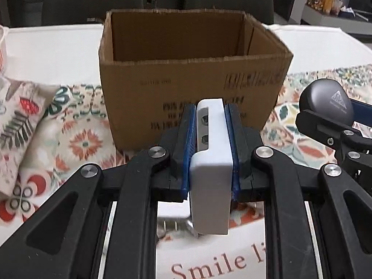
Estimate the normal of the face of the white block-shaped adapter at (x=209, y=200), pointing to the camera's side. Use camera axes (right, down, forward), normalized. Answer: (-0.09, 0.63, -0.77)
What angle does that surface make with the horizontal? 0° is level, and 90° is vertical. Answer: 78°.
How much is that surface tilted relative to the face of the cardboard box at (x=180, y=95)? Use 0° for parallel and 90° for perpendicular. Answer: 23°.
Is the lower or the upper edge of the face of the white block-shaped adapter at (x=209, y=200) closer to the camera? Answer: The upper edge.
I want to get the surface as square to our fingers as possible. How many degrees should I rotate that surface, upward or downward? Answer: Turn it upward by 2°.
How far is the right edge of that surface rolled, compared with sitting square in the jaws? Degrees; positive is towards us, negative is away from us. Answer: 0
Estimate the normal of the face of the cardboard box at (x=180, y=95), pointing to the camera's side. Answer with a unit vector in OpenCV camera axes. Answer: (0.23, 0.79, -0.57)
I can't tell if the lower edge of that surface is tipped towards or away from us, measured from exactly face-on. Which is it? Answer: Away from us.
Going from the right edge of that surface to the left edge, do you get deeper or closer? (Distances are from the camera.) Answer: Closer.
